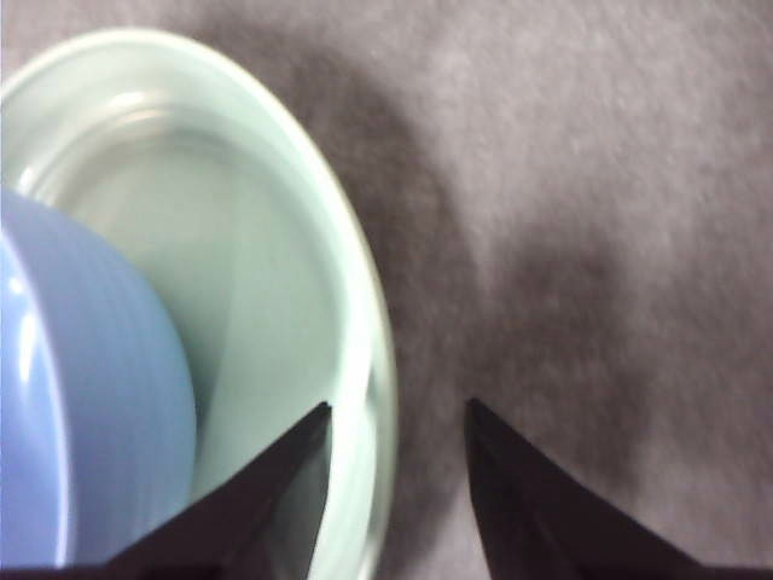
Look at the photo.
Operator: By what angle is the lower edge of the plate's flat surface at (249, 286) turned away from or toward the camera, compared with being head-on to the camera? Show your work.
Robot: Normal (right, down, forward): (-0.48, 0.01, -0.88)
Result: 0 degrees
